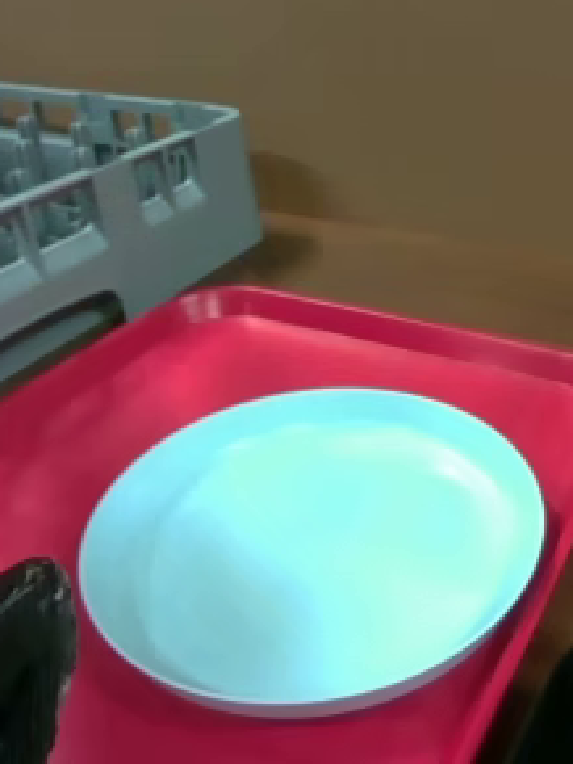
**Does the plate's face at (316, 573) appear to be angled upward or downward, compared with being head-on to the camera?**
upward

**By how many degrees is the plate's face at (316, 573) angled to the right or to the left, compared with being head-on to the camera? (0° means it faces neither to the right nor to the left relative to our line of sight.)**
8 deg to the left

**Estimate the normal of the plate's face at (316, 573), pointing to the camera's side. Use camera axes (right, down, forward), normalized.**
(-0.10, -0.84, -0.53)

